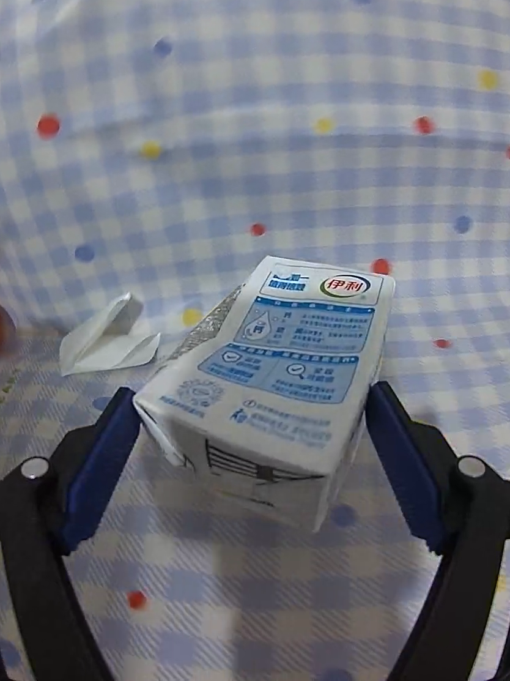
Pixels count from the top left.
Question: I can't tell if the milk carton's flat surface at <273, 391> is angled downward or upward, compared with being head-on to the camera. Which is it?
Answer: Up.

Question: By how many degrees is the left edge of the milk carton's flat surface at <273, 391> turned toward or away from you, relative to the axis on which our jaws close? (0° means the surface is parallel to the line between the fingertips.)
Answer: 5° away.

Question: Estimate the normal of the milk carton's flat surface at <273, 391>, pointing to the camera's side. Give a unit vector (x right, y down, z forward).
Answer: [-0.08, -0.83, -0.55]

